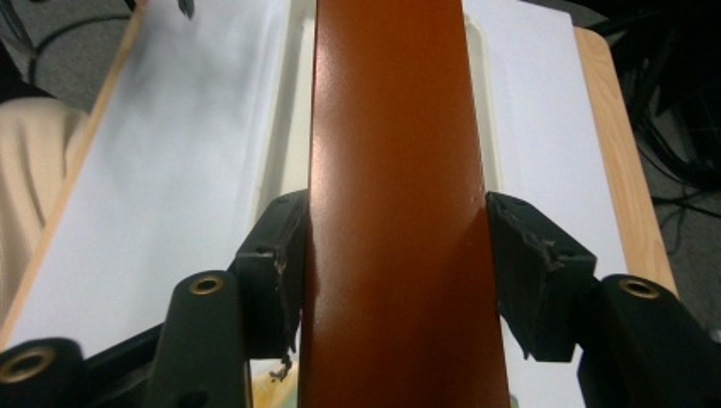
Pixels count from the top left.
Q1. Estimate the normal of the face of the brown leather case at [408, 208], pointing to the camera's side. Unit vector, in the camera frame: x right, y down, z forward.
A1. [0.01, -0.29, -0.96]

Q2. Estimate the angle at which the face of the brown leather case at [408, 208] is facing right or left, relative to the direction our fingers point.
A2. 0 degrees

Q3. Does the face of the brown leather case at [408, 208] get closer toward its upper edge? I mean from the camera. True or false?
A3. false

